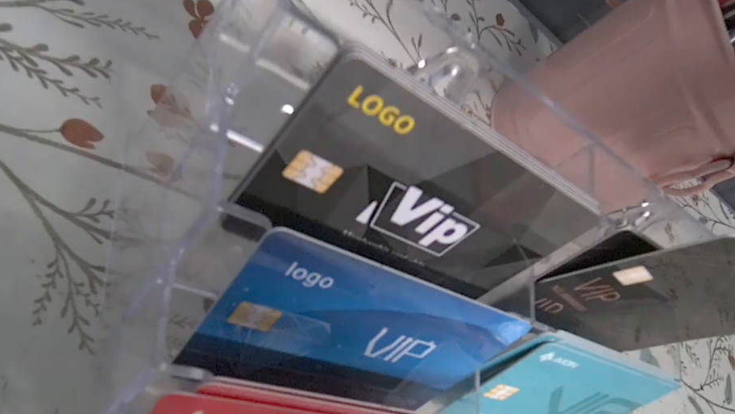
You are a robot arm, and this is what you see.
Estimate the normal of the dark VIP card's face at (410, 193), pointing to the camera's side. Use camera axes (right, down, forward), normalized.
(0.16, 0.73, -0.67)

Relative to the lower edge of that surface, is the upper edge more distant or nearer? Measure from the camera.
Nearer

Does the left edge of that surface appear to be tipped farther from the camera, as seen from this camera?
No

